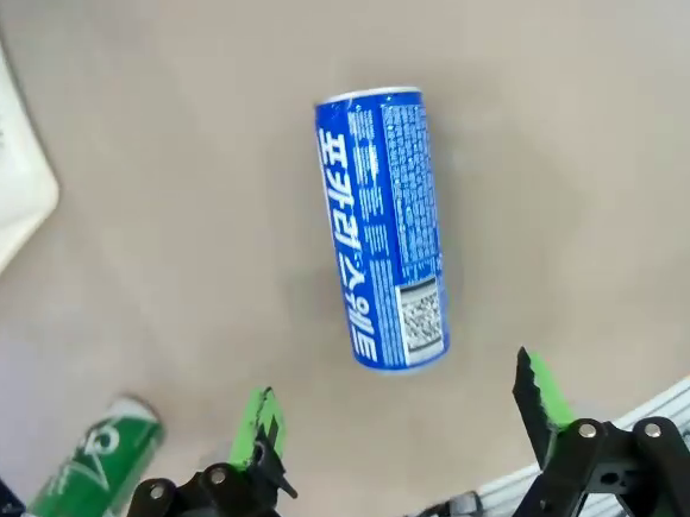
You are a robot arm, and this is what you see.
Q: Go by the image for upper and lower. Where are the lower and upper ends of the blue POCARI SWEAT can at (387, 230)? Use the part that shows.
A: (399, 371) and (374, 89)
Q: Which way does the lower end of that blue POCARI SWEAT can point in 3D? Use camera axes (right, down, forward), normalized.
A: x=0.11, y=0.96, z=0.25
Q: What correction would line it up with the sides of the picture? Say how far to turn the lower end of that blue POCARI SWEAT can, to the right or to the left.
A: Turn it 5° left.
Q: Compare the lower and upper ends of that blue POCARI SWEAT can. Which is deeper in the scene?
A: Lower.
